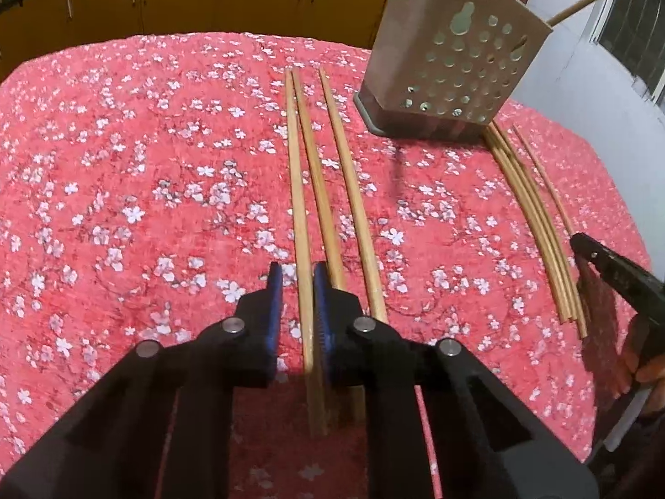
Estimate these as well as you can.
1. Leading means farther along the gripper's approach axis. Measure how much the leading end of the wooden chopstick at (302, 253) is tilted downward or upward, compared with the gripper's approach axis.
up by 39°
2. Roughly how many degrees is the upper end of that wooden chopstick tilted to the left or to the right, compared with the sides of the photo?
left by 5°
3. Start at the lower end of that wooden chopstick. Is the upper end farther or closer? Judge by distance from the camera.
farther
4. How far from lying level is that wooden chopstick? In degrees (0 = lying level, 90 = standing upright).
0°
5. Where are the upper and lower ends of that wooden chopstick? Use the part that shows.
(287, 69) and (317, 435)
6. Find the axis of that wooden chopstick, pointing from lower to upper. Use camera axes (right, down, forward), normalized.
[-0.13, -0.89, 0.43]
